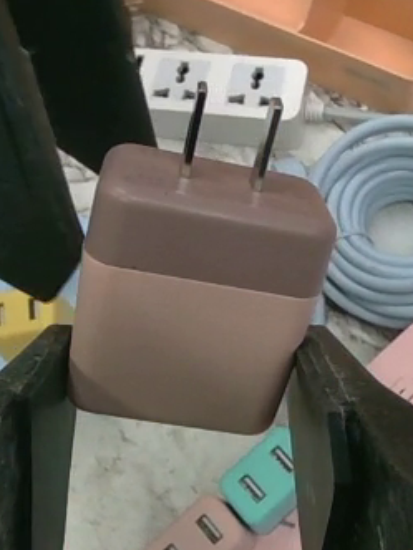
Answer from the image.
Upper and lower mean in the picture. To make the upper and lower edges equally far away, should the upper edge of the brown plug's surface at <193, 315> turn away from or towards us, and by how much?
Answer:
Turn it 32° away from us
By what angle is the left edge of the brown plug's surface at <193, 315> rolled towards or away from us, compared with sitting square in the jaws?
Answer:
2° towards us
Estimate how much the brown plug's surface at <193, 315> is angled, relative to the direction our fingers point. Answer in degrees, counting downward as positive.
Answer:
-24
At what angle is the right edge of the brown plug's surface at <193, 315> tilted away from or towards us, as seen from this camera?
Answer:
1° away from us
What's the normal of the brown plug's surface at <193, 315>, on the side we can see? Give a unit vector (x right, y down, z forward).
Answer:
x=0.02, y=0.47, z=-0.88
